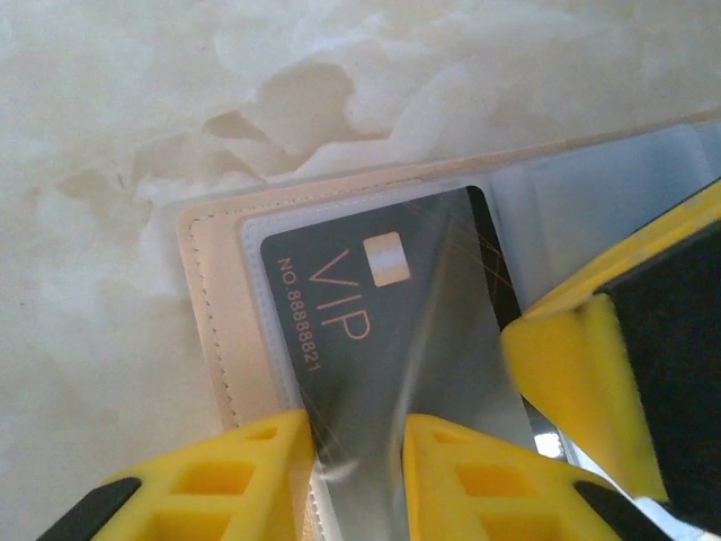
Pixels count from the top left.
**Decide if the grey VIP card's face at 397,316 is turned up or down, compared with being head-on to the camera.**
Up

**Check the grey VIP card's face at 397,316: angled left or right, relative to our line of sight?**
Right

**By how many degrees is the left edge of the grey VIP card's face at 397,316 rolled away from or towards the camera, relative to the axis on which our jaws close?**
7° towards the camera

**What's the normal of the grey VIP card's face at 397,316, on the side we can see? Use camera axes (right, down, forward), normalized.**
[0.13, -0.24, -0.96]

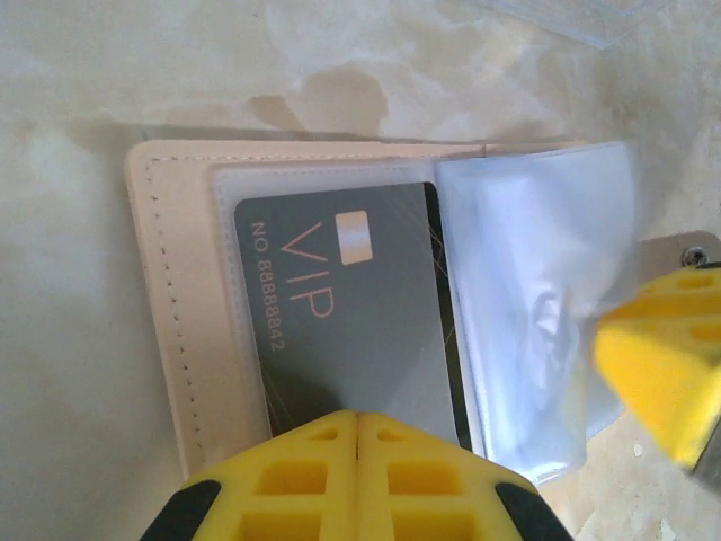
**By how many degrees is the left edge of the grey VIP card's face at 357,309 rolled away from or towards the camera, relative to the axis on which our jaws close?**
32° towards the camera

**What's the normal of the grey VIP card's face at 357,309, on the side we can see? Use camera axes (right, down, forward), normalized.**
[0.55, -0.06, -0.84]

